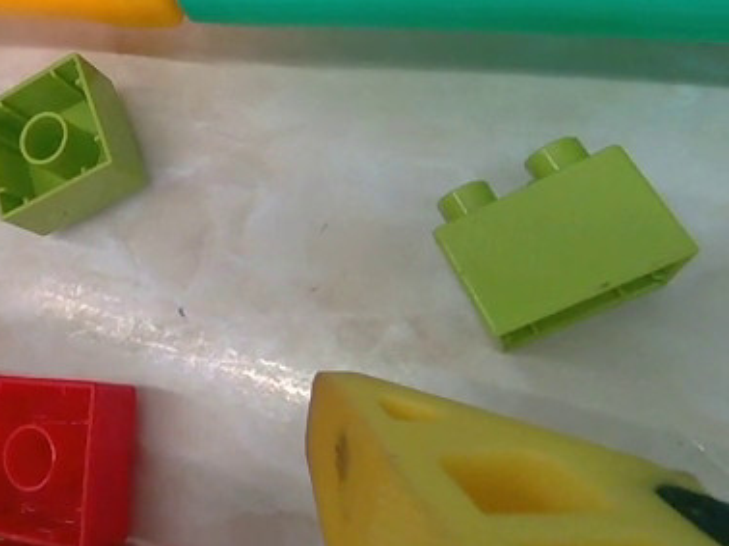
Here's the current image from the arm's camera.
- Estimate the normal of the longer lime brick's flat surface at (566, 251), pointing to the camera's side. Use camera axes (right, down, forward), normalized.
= (-0.16, -0.15, -0.98)
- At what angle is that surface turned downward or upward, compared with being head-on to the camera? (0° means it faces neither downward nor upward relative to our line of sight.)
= 10 deg up.
